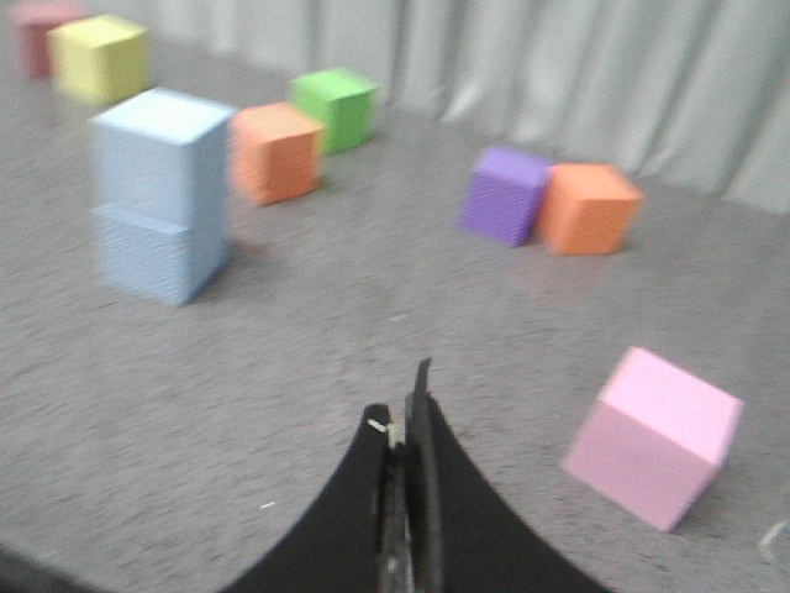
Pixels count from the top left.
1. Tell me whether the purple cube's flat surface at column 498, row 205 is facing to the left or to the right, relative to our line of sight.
left
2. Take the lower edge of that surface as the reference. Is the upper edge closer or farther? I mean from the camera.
closer
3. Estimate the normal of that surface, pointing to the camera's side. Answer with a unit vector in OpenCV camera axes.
x=-0.37, y=0.51, z=-0.77
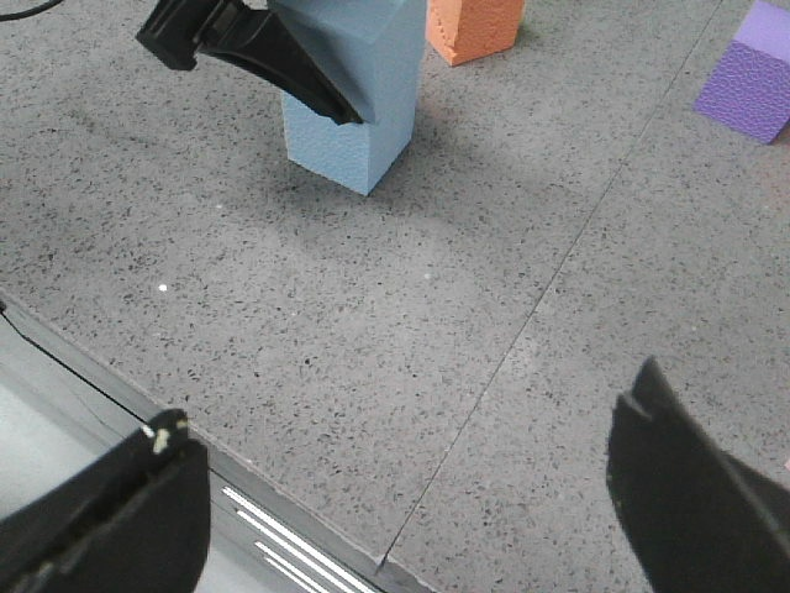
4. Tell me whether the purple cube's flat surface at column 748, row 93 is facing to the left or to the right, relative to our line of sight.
left
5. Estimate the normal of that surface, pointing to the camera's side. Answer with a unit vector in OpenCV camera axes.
x=-0.59, y=0.66, z=-0.46
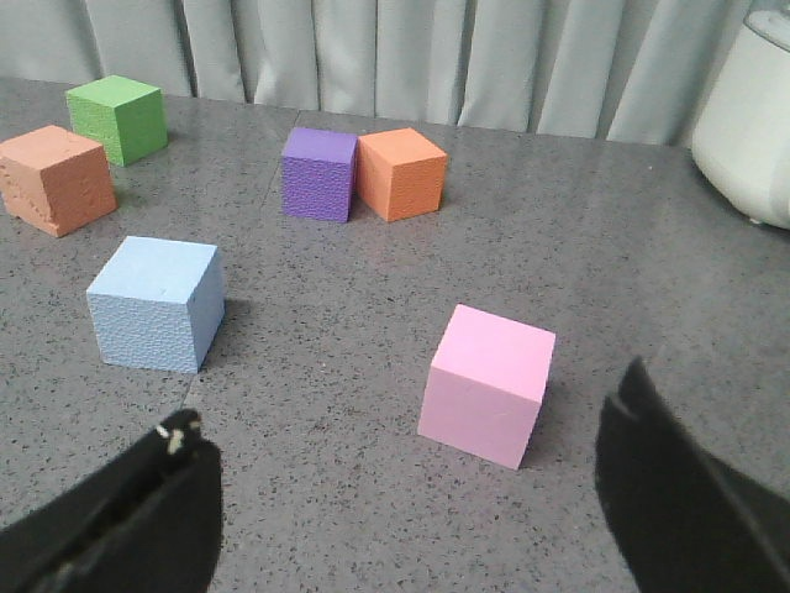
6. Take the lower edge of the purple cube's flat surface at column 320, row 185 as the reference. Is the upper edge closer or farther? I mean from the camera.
closer
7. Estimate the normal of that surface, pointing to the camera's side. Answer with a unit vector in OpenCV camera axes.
x=-0.09, y=0.62, z=-0.78
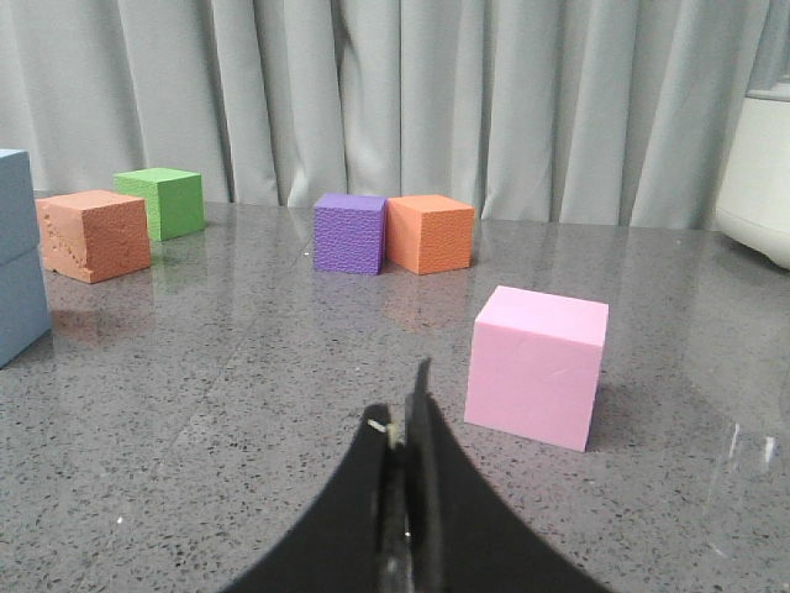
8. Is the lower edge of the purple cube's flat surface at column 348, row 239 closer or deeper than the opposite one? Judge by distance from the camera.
deeper
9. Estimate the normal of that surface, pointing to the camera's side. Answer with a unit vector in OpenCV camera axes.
x=-0.09, y=0.36, z=-0.93
